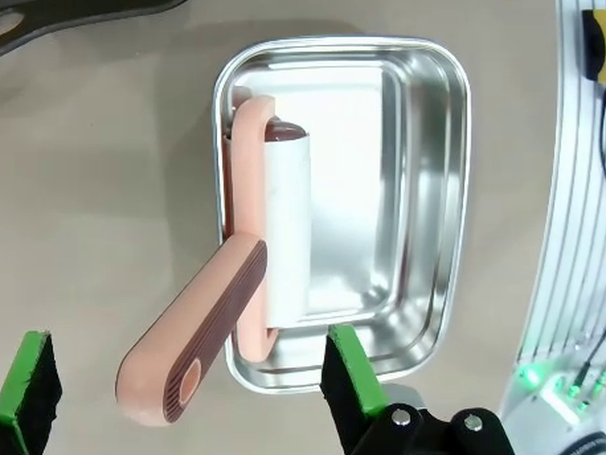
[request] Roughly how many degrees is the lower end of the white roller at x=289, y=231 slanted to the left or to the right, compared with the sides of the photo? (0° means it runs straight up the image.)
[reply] To the left by 2°
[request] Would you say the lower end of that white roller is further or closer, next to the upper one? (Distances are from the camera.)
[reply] Further
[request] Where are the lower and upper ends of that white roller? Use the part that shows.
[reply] x=285, y=327 and x=290, y=135
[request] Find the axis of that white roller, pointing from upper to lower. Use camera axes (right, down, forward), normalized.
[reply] [-0.03, 0.94, 0.33]
